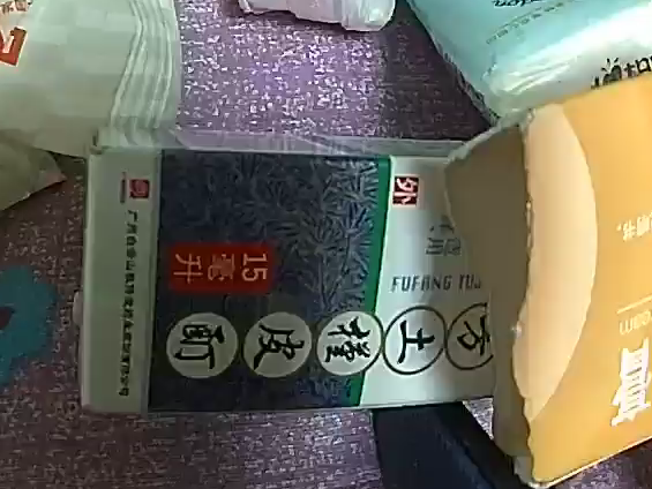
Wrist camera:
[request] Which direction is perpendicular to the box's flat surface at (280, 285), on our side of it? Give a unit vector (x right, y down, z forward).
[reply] [0.27, 0.16, -0.95]
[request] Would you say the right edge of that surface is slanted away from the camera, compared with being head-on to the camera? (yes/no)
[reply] yes
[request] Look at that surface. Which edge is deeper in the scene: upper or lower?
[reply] lower
